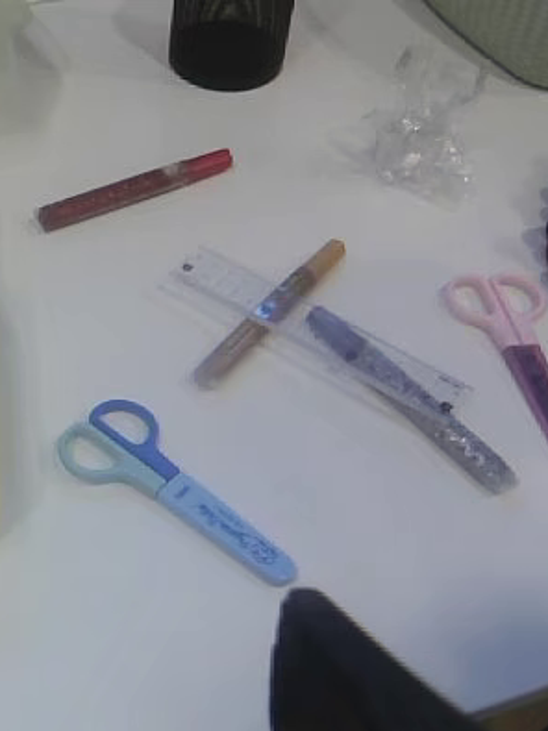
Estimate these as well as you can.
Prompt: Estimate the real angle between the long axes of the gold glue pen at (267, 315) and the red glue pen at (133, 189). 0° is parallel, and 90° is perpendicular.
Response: 21°

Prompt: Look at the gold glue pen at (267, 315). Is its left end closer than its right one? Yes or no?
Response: yes

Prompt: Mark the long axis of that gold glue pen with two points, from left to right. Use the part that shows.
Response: (196, 383) and (343, 242)

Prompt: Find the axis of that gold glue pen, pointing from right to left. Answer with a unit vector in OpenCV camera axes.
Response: (-0.56, 0.58, -0.60)

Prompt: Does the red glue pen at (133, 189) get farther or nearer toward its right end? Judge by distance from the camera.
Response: farther

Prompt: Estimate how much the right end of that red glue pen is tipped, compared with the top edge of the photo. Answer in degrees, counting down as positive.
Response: -18

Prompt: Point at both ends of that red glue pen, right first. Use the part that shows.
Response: (232, 157) and (37, 221)

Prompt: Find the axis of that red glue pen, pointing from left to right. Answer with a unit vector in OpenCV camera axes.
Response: (0.80, -0.33, 0.50)

